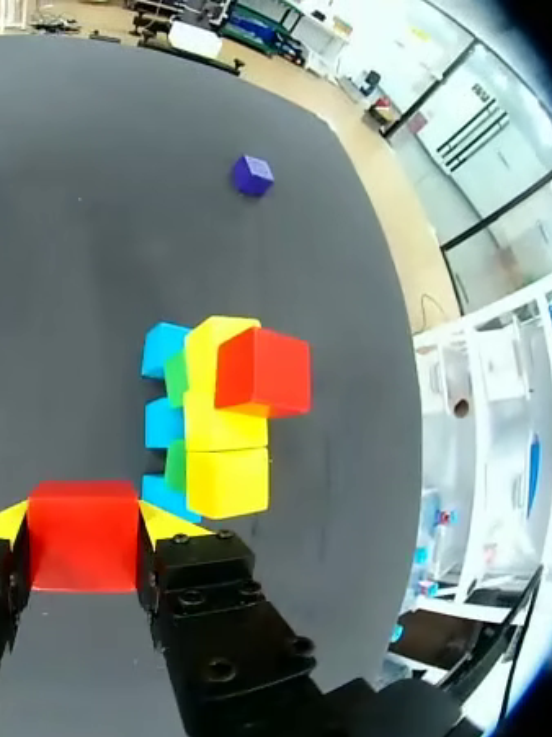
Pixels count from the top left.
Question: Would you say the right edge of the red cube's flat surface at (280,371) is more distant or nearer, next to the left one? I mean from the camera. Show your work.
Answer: Normal (right, down, forward): (0.62, -0.19, -0.76)
Result: more distant

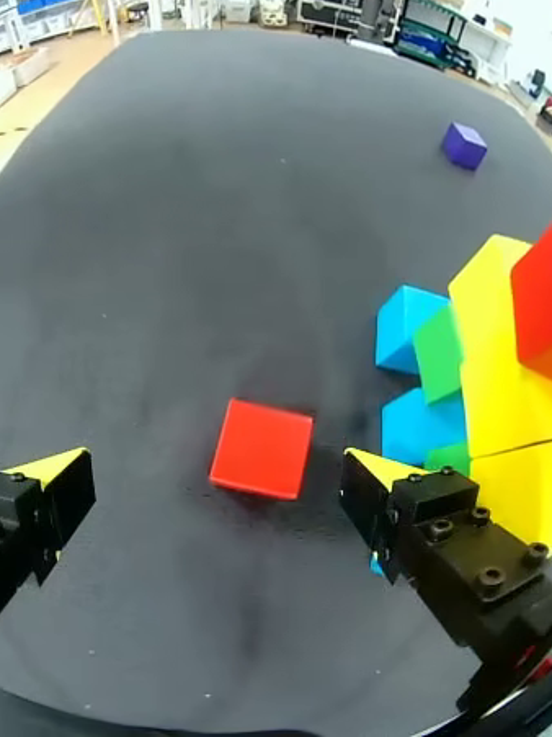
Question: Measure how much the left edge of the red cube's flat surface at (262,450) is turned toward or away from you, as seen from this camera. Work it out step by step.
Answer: Normal (right, down, forward): (0.13, -0.33, -0.93)
Result: 6 deg toward me

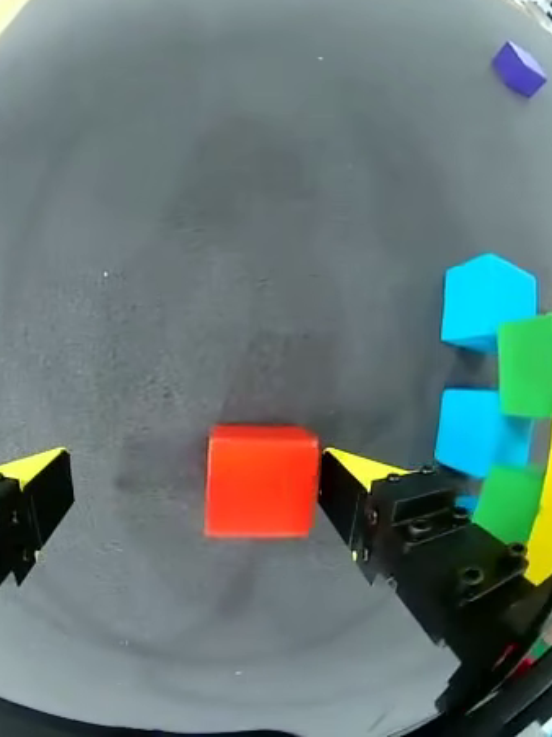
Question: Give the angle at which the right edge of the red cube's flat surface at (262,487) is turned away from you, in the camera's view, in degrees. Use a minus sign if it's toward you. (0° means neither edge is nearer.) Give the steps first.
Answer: Normal (right, down, forward): (0.13, -0.04, -0.99)
Result: 5

